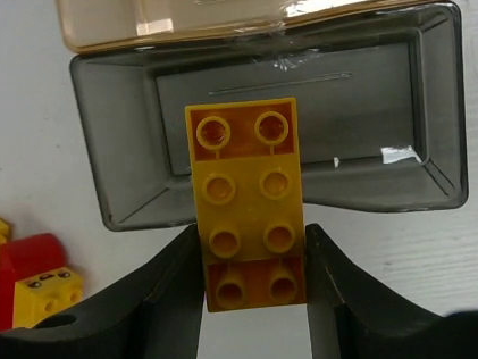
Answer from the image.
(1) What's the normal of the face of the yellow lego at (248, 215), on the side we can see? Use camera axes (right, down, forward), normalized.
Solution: x=-0.04, y=0.16, z=-0.99
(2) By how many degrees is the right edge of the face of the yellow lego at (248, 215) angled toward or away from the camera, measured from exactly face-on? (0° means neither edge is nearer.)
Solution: 1 deg toward the camera
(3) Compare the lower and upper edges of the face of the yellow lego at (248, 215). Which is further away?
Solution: The lower edge
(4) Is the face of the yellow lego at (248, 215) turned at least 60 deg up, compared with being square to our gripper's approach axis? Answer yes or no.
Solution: No
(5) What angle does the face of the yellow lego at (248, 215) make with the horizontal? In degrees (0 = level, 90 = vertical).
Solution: 12 deg
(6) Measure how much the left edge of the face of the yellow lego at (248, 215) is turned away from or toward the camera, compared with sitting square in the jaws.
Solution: 2 deg toward the camera
